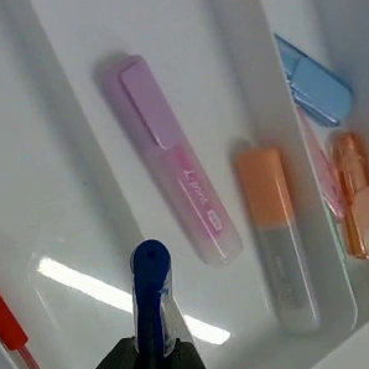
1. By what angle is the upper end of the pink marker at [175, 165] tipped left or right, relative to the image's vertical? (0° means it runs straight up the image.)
28 degrees left
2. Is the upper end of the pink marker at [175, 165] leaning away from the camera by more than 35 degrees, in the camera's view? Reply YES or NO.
NO
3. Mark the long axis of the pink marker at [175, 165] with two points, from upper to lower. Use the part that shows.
[118, 59] and [227, 262]
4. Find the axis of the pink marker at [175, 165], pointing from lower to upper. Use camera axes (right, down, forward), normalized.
x=-0.47, y=-0.84, z=-0.27
